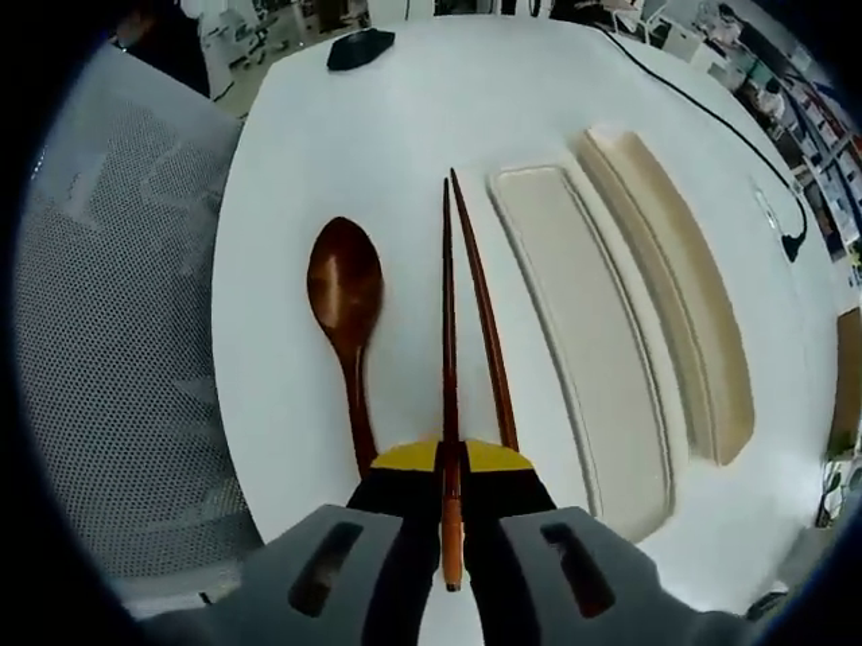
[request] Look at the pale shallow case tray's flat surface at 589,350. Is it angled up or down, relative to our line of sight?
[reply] up
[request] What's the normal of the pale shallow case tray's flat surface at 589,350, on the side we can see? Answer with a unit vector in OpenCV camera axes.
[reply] [-0.07, -0.23, -0.97]
